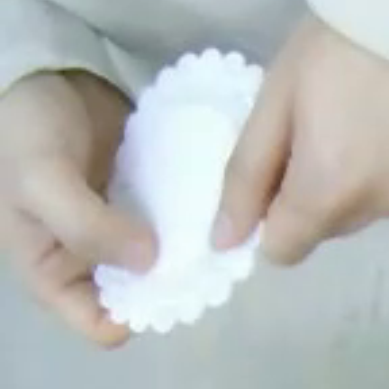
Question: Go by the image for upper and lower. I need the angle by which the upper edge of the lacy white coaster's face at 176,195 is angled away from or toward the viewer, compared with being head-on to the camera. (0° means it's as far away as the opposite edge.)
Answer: away by 21 deg

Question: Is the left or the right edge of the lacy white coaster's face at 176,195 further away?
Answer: left

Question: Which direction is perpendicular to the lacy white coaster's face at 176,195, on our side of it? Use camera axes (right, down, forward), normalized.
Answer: x=-0.53, y=-0.30, z=-0.79

